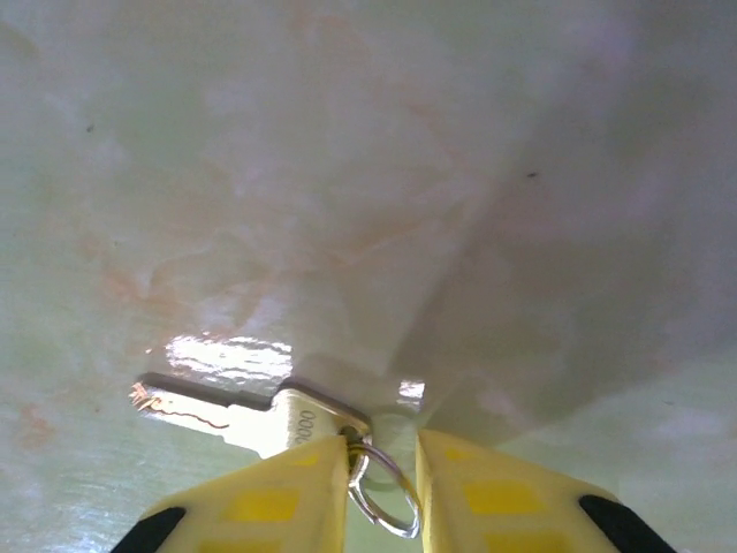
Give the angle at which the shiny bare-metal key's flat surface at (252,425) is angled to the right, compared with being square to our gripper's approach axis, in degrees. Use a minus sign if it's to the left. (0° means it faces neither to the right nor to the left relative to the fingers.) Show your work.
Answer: Normal (right, down, forward): [-0.17, 0.39, -0.90]
Fingers: [0.01, -0.42, 0.91]
Result: -9
